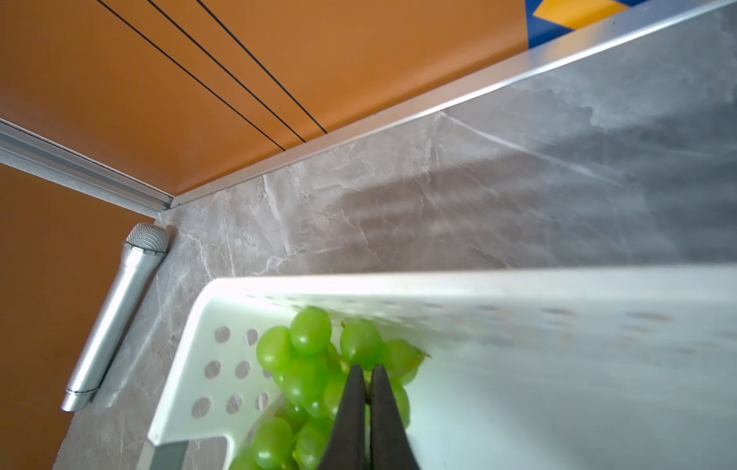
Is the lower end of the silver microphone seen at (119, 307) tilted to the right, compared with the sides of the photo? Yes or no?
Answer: No
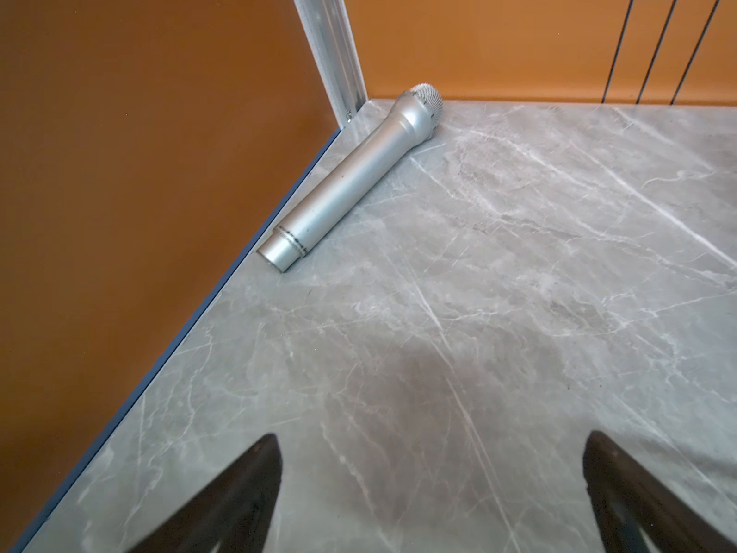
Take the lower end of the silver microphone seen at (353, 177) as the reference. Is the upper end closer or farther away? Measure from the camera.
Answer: Farther away
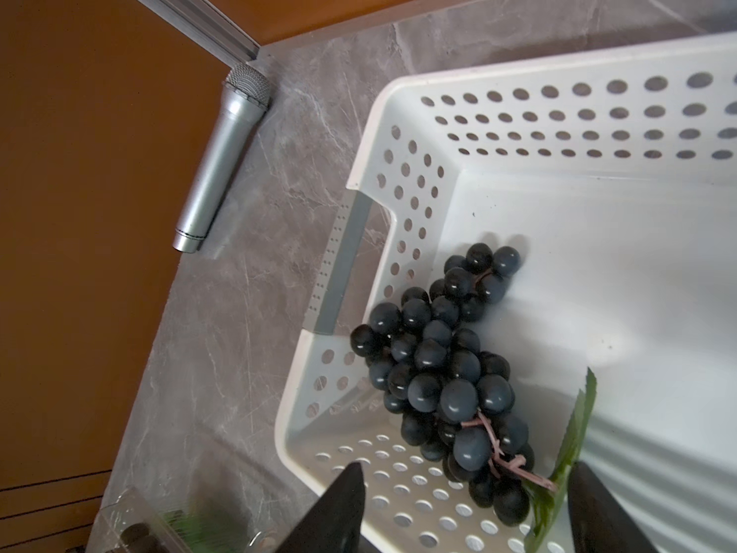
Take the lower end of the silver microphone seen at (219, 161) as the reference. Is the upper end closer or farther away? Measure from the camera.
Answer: Closer
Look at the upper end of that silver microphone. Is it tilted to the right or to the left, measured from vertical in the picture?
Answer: Right
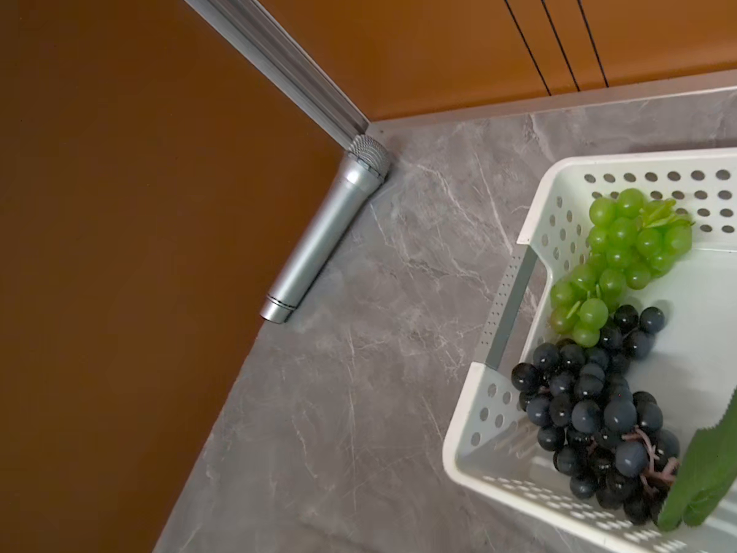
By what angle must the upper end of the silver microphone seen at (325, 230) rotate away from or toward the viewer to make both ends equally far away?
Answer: Turn it away from the viewer by 4°
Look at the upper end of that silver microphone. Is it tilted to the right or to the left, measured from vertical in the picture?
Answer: Right
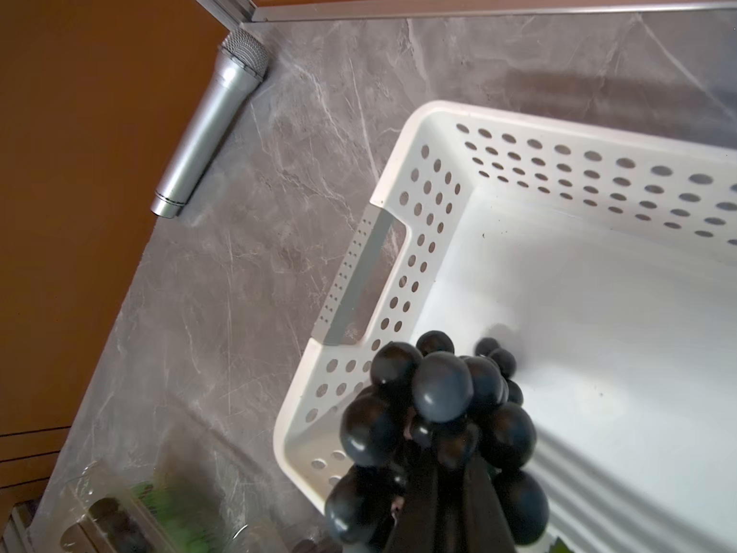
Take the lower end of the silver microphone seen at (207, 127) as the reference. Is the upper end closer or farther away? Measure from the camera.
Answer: Closer
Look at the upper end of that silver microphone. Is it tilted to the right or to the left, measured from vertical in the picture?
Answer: Right
